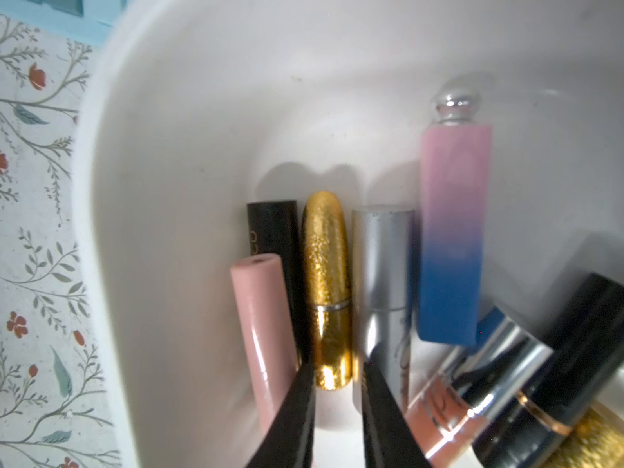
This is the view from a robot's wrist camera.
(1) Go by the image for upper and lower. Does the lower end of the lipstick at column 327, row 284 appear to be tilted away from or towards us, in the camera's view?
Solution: away
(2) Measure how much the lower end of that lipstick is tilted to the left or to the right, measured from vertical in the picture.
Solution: right by 4 deg
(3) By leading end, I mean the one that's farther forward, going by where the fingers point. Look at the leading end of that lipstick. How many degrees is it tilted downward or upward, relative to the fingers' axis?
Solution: up by 69 deg
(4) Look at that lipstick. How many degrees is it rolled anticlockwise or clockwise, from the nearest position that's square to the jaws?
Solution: anticlockwise by 4 deg
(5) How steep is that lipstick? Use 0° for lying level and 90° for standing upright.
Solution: 3 deg
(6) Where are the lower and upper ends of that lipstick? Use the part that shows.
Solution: column 333, row 389 and column 321, row 191
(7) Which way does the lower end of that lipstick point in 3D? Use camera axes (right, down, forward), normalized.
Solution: x=0.07, y=0.99, z=0.10
